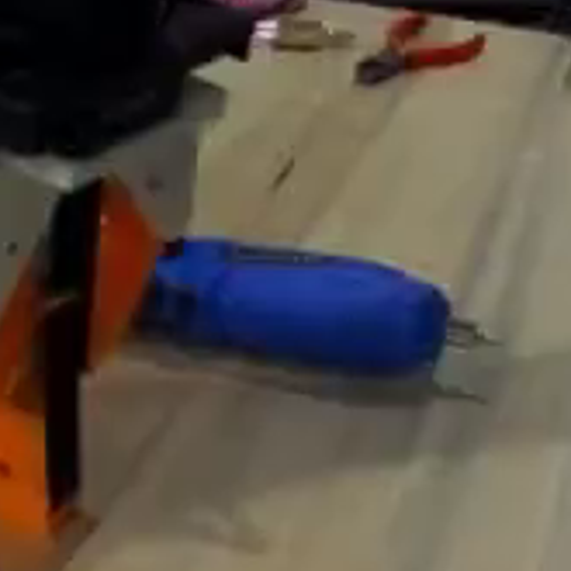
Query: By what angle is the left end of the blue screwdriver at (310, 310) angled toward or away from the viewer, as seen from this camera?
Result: away by 8°
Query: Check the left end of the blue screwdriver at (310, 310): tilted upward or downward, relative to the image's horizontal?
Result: up
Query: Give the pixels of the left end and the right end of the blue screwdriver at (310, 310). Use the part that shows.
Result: (144, 281) and (479, 339)
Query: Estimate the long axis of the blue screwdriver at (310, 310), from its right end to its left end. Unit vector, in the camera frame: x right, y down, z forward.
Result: [-0.97, -0.17, 0.16]
